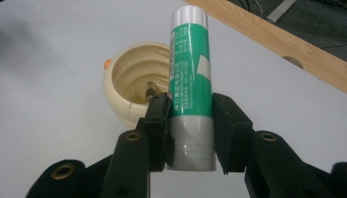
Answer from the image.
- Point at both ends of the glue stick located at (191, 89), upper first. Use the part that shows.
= (189, 5) and (193, 170)
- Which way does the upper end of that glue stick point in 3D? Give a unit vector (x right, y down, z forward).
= [0.01, -0.94, 0.34]
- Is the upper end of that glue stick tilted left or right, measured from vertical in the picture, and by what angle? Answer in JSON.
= {"direction": "left", "degrees": 2}
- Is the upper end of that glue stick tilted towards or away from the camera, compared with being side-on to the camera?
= away
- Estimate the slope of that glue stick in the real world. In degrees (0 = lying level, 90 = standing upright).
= 7 degrees
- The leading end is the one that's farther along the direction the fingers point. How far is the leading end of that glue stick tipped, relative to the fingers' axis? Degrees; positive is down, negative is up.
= -52
